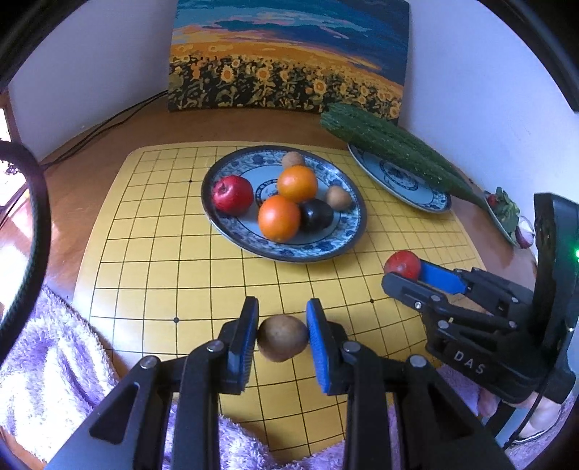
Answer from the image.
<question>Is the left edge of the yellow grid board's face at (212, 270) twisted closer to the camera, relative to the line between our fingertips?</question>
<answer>yes</answer>
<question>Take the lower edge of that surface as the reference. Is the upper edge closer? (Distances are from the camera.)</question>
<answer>no</answer>
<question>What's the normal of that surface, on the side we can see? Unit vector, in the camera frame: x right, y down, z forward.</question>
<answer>(0.21, -0.60, -0.77)</answer>
